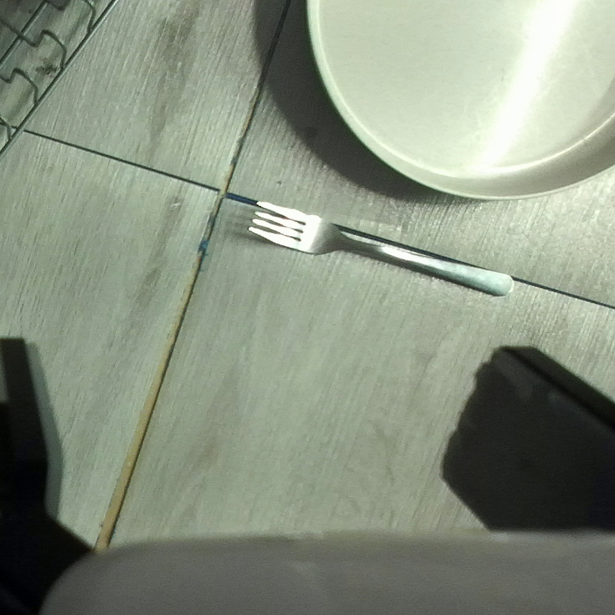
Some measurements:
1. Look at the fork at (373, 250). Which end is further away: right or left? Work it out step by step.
Ends: right (512, 287); left (251, 217)
Axis, left to right (right, down, forward): (0.88, 0.28, 0.38)
Result: right
